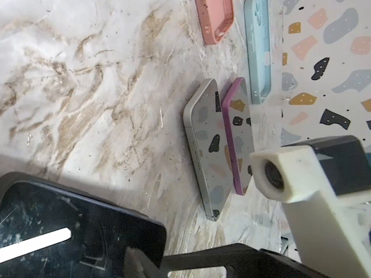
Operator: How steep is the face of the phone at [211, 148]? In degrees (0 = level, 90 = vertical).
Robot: 2°
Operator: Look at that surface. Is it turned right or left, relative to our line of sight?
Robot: Right
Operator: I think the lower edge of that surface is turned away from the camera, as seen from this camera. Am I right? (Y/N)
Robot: Y
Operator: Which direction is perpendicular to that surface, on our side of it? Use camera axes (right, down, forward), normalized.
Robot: x=0.92, y=0.08, z=-0.39
